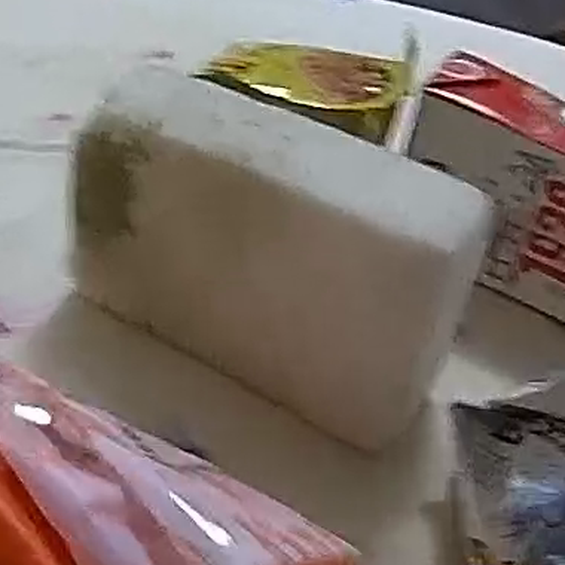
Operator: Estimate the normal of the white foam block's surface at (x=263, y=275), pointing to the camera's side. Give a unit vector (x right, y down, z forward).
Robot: x=-0.46, y=0.42, z=-0.79
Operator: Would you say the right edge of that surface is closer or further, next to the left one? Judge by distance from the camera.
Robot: Closer.
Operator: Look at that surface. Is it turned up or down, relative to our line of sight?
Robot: Down.
